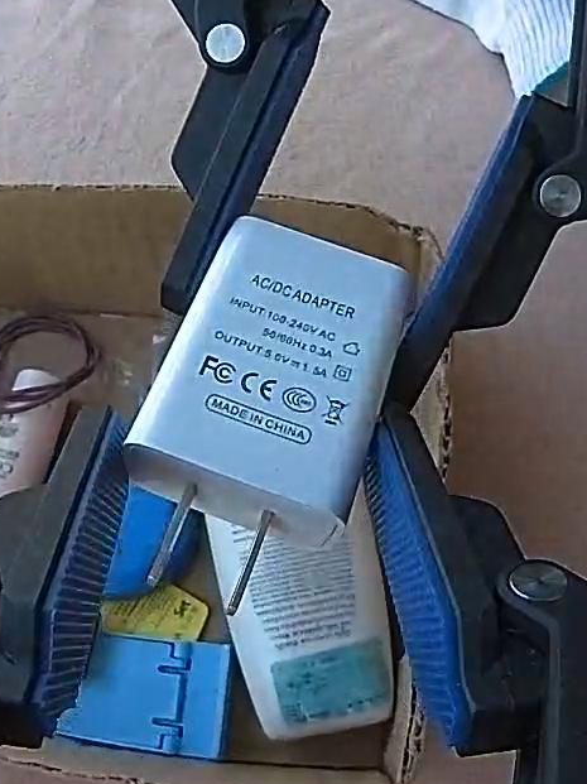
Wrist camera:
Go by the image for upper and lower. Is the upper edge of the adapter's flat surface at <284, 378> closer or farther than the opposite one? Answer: Farther.
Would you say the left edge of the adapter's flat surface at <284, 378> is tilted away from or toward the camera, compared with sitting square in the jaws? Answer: Toward.
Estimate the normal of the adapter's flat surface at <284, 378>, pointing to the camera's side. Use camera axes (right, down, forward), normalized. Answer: (0.22, -0.47, -0.85)
